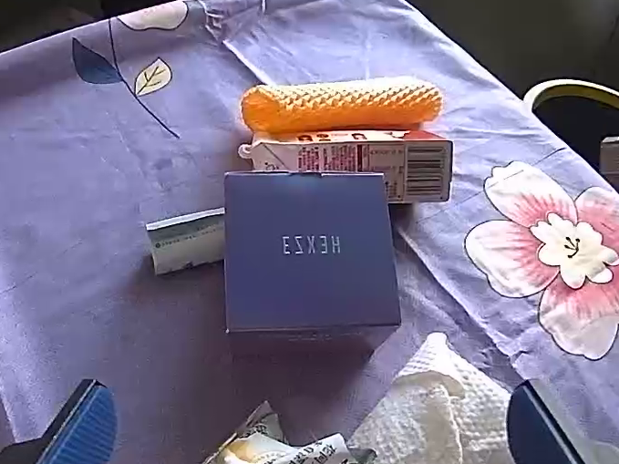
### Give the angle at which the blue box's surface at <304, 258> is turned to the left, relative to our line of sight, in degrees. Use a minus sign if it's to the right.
-7

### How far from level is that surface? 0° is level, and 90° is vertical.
17°.

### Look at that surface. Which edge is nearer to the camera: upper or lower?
The lower edge.

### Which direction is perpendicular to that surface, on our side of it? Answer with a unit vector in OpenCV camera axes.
x=0.11, y=-0.39, z=-0.91

